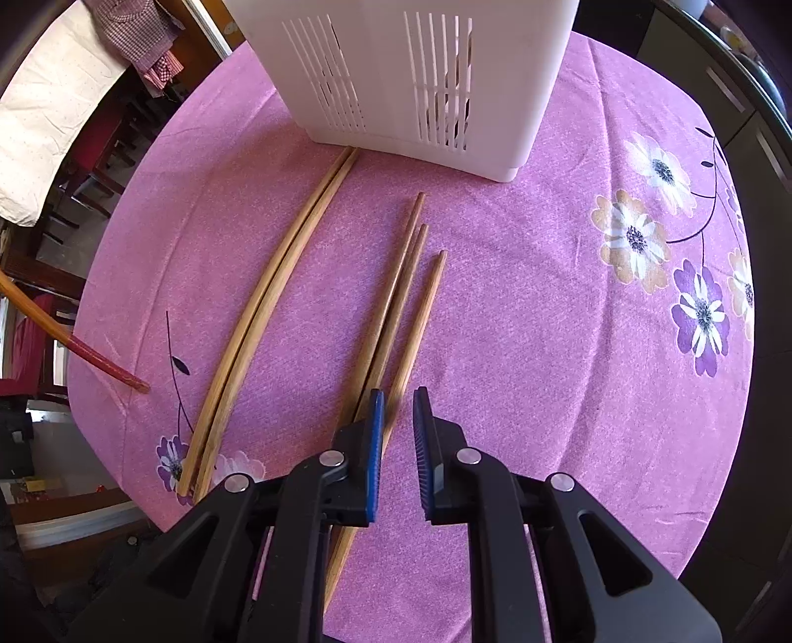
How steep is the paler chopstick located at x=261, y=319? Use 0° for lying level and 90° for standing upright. 0°.
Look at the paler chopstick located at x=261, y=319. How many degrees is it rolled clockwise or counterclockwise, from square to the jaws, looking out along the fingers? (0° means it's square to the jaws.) 26° clockwise.
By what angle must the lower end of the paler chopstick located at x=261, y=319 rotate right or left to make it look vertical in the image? Turn it 25° right.
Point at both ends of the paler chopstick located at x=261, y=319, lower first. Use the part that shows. x=197, y=502 and x=358, y=149
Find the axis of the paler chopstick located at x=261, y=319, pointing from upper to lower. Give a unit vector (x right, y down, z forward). [-0.42, 0.90, -0.12]
